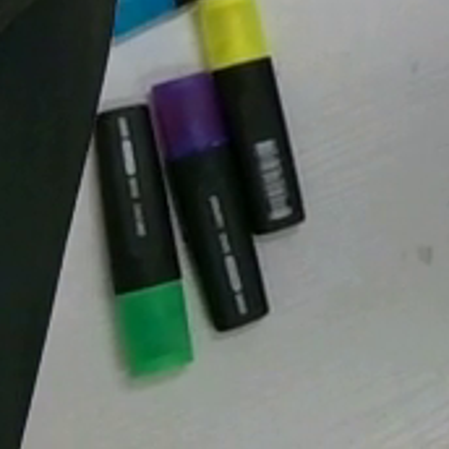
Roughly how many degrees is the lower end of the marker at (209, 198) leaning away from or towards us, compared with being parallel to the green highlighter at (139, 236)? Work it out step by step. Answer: Ends: lower (241, 325); upper (179, 78)
Axis, upper to lower (right, down, forward): (0.27, 0.96, 0.09)
Other ends: lower (159, 374); upper (121, 107)
Other axis, upper to lower: (0.19, 0.98, 0.00)
Result: Away by 5 degrees
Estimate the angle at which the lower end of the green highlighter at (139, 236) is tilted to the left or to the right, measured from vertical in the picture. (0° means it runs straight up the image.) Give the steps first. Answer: Ends: lower (159, 374); upper (121, 107)
Result: Right by 8 degrees
